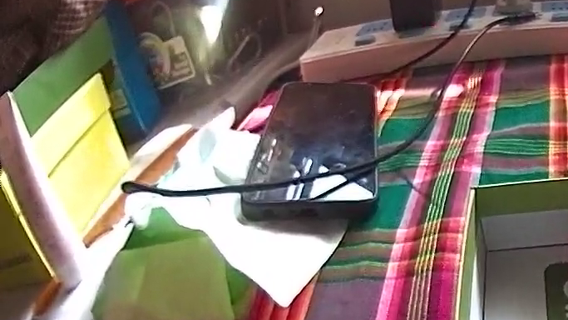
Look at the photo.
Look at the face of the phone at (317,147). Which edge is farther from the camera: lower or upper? Upper
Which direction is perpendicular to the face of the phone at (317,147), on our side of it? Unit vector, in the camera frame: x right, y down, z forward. x=-0.03, y=-0.87, z=-0.48
